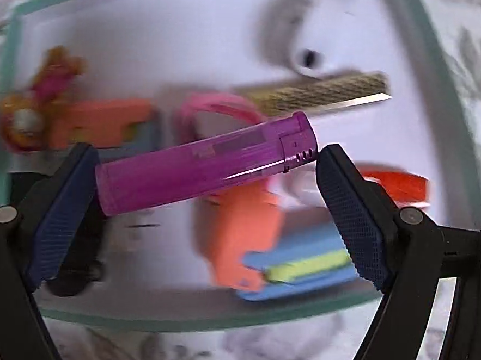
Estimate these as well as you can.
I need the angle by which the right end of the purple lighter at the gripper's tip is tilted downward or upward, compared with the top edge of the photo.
up by 15 degrees
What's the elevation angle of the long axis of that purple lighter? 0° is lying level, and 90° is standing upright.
12 degrees
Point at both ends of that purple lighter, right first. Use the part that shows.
<313, 132> and <97, 192>
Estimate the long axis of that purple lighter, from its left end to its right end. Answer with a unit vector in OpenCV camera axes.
(0.95, -0.29, 0.13)
